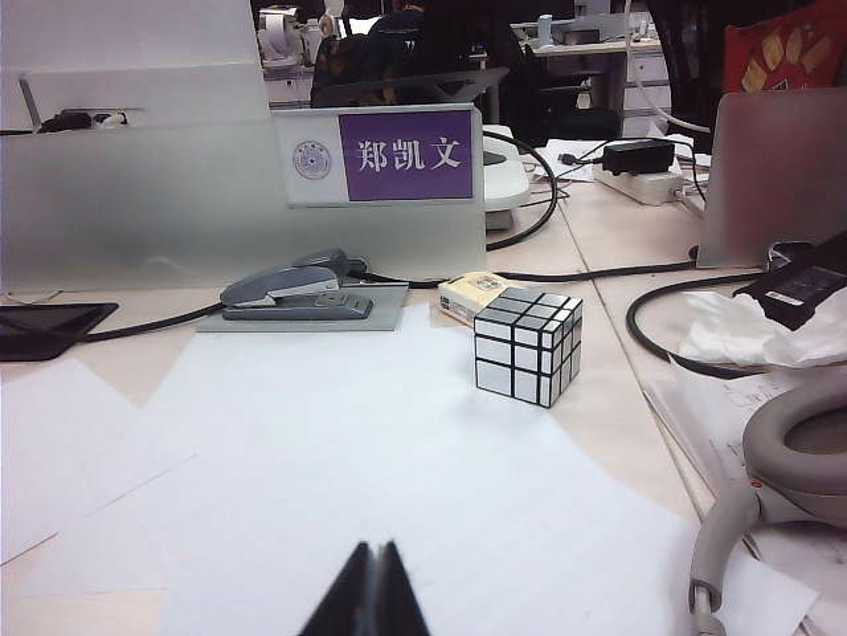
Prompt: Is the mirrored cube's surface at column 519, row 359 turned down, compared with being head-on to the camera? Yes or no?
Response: Yes.

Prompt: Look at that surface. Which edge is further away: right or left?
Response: Left.

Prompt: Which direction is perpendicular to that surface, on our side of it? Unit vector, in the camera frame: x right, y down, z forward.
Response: (-0.55, 0.41, -0.73)

